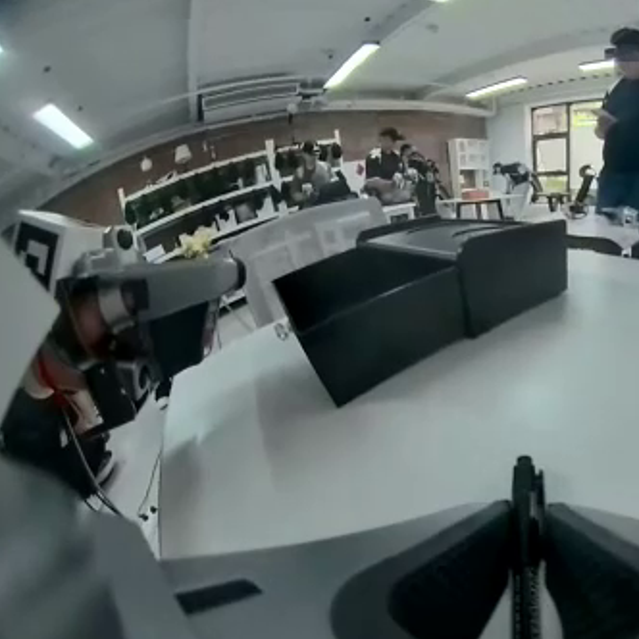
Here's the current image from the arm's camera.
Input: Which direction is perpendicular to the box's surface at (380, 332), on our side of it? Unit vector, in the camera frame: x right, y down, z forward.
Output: (0.22, 0.26, -0.94)
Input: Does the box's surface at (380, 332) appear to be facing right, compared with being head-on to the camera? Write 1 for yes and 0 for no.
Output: 1
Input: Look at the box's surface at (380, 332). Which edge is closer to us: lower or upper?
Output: upper
